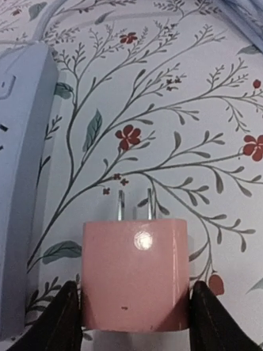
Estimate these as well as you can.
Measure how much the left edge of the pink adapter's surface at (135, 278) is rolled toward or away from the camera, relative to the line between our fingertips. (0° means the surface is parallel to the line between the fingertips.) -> 9° away from the camera
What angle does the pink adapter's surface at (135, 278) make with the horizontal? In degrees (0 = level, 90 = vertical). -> 4°
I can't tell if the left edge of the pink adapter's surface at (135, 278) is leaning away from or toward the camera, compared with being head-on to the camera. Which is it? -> away from the camera
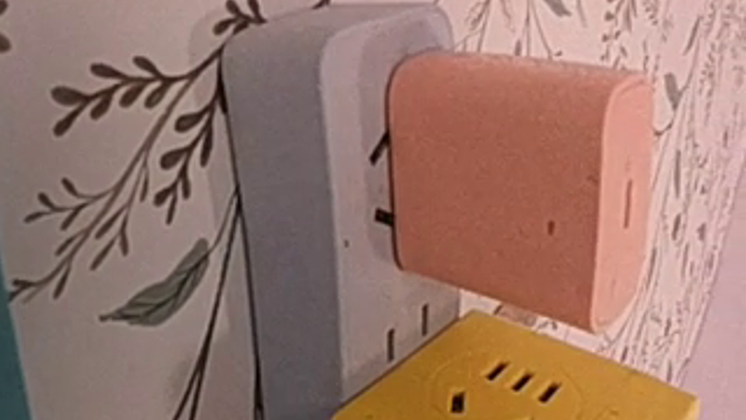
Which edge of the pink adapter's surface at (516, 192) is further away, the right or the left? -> the left edge
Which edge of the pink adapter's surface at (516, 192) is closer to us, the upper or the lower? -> the upper edge
